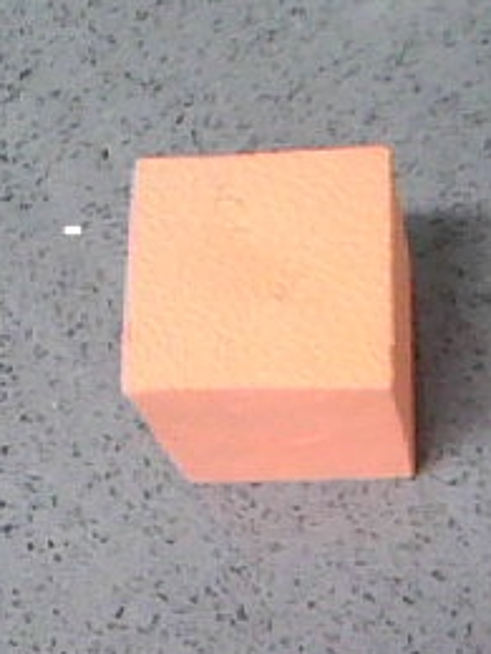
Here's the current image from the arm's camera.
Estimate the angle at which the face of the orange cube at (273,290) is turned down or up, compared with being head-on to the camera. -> Up by 27 degrees.
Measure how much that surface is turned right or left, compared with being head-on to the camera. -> Left by 9 degrees.
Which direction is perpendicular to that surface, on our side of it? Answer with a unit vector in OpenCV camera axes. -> (-0.16, -0.42, -0.89)
